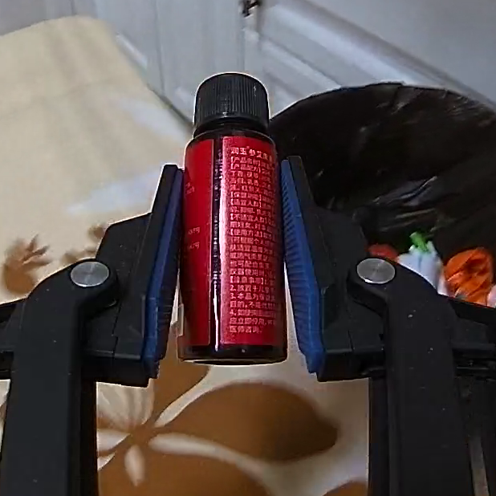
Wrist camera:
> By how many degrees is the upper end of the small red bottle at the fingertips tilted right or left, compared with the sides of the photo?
1 degree left
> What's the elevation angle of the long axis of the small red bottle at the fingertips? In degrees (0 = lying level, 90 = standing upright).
16 degrees
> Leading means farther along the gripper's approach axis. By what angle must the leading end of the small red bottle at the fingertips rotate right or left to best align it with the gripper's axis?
turn it 1 degree right
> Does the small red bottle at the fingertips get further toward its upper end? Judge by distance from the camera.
yes
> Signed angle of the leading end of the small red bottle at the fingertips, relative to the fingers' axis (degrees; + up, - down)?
36
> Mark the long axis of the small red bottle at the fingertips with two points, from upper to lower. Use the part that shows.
(228, 73) and (232, 364)
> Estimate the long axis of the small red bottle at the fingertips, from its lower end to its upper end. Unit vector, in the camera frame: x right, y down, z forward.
[-0.03, -0.96, 0.28]
